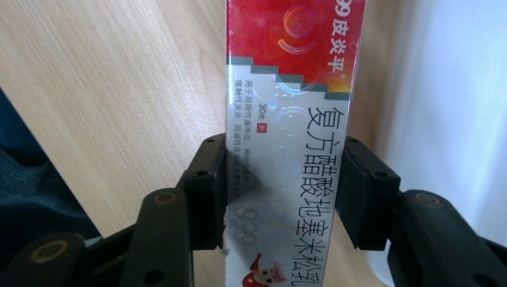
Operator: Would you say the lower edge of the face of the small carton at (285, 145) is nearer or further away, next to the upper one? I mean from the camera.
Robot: further away
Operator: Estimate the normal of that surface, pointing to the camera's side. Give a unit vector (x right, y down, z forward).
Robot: (-0.05, 0.25, -0.97)
